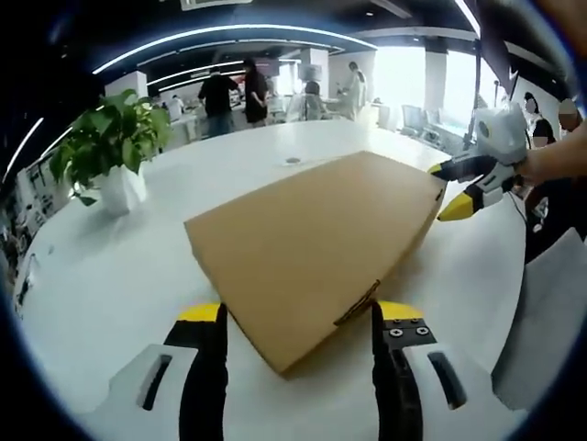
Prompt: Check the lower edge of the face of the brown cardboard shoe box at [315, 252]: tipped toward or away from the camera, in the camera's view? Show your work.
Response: Normal (right, down, forward): (-0.02, -0.77, -0.64)
Result: Toward the camera

